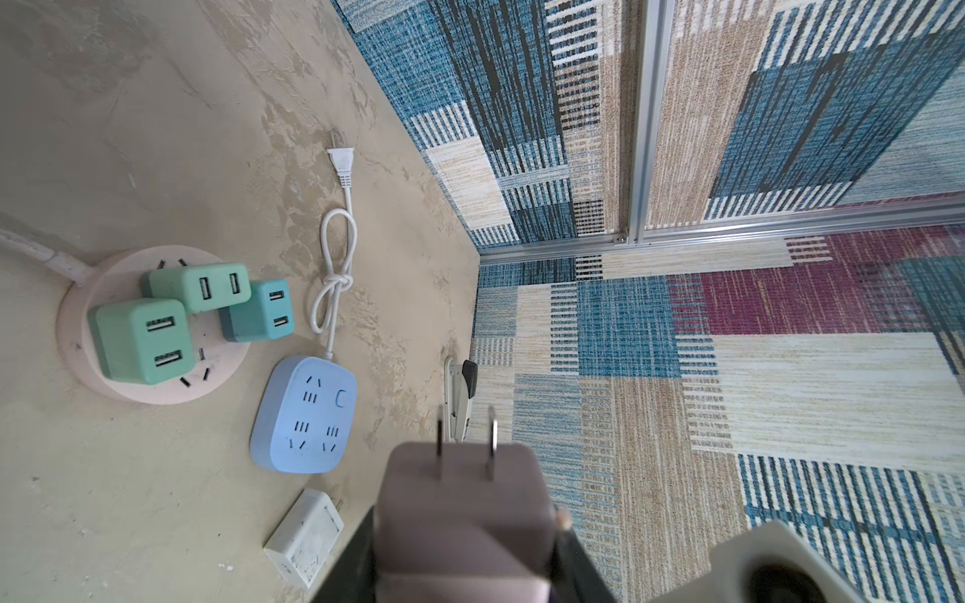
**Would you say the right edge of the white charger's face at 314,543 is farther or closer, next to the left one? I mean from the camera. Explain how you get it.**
Normal (right, down, forward): [0.93, -0.05, -0.36]
Result: Farther

